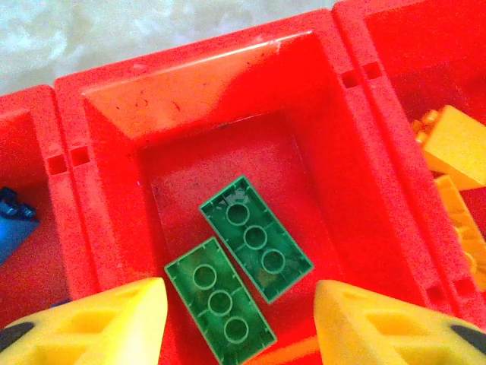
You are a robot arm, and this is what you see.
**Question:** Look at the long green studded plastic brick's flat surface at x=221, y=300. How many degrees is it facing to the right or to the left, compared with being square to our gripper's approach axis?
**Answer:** 0°

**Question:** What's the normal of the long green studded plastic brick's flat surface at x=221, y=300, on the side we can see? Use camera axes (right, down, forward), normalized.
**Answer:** (0.02, -0.15, -0.99)

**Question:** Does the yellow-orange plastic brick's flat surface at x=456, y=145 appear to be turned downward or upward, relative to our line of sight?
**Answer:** up

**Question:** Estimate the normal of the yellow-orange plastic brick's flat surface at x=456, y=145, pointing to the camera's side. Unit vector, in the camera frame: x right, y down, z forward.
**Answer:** (0.04, -0.18, -0.98)

